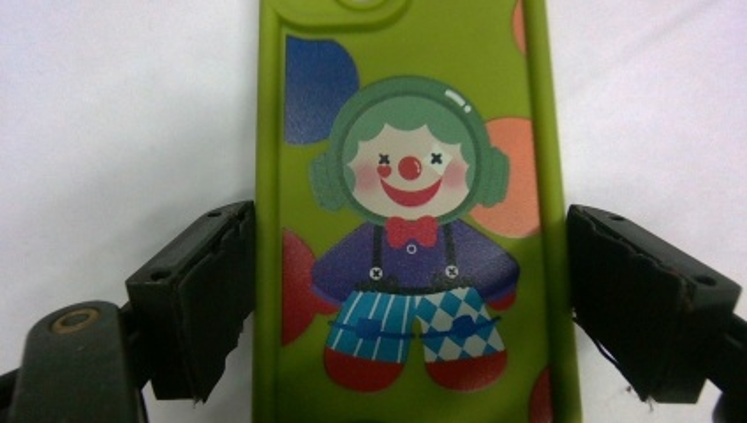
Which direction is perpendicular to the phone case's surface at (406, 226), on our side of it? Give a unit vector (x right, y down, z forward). [-0.03, -0.12, -0.99]
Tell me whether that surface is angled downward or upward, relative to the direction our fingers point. upward
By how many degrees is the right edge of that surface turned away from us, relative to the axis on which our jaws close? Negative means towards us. -2
